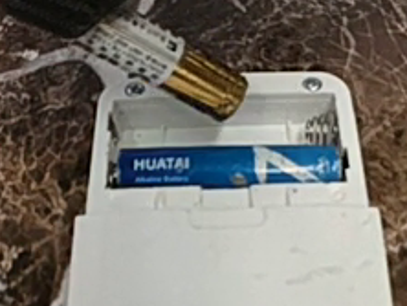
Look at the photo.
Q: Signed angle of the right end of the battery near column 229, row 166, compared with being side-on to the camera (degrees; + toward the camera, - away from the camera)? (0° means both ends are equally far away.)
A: 2
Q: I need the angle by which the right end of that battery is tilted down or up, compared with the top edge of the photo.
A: Up by 1°
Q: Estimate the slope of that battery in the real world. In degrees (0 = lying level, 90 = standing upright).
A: 1°
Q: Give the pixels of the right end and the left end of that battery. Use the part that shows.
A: column 342, row 164 and column 117, row 170
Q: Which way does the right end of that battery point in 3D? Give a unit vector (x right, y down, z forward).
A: (1.00, -0.03, -0.08)
